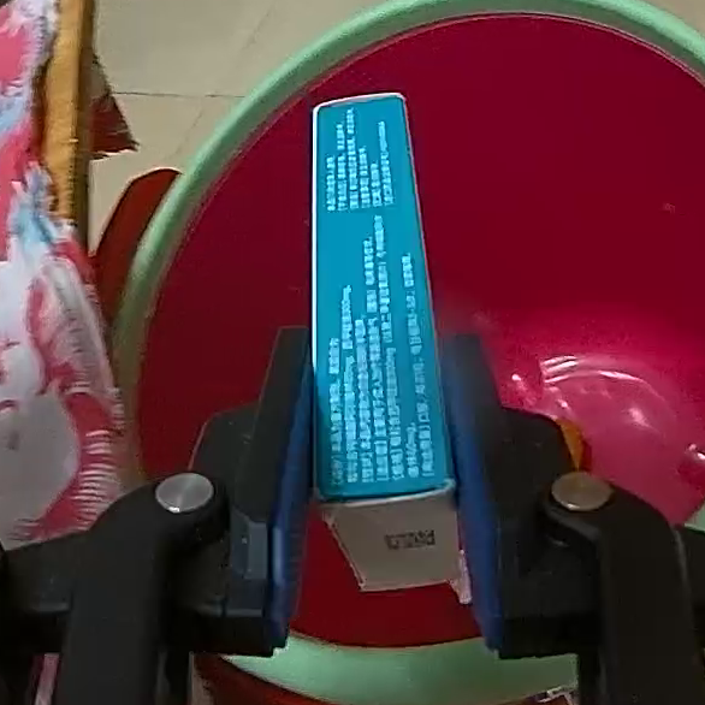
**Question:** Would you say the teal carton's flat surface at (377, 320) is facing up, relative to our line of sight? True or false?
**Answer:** true

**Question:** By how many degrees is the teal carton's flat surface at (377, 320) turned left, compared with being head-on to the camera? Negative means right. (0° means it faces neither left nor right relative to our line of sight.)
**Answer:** 13

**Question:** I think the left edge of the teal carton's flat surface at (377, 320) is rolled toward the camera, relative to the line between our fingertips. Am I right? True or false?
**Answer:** false

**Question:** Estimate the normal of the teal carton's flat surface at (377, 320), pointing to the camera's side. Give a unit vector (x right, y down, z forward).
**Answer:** [-0.21, -0.54, -0.81]

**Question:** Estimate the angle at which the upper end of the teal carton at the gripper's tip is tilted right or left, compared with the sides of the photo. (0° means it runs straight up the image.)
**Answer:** 5 degrees left

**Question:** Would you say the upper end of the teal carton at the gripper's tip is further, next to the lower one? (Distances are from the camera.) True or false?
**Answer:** true

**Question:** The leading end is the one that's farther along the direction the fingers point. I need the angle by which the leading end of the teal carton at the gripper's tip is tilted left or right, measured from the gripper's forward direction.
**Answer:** 4 degrees left

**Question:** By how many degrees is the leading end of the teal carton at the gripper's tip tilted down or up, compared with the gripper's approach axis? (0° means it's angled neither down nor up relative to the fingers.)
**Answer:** 27 degrees up

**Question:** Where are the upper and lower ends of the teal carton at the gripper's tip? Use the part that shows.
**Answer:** (355, 96) and (394, 588)

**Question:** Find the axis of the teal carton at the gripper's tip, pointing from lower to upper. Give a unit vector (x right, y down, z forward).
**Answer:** [-0.05, -0.84, 0.55]

